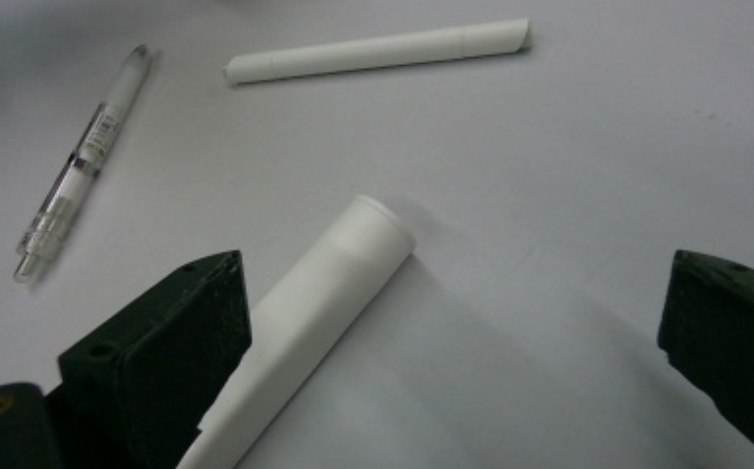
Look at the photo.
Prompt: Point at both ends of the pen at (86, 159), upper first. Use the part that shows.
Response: (148, 47) and (19, 282)

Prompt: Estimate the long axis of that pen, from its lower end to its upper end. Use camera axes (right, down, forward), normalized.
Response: [0.06, -0.85, 0.52]

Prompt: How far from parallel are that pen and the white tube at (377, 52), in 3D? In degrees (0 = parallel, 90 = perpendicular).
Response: 84°

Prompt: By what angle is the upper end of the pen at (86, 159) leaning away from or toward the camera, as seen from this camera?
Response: away by 33°

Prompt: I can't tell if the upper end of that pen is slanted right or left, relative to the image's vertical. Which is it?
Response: right

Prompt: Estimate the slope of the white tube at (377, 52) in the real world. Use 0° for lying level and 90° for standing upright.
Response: 0°

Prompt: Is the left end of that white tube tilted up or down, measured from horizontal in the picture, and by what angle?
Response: down by 7°

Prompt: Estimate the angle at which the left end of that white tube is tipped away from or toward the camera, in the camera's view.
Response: away by 19°

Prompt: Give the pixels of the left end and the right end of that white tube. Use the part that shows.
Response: (224, 71) and (528, 34)

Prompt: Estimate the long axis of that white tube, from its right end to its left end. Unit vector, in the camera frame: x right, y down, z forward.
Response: [-0.95, 0.01, 0.32]

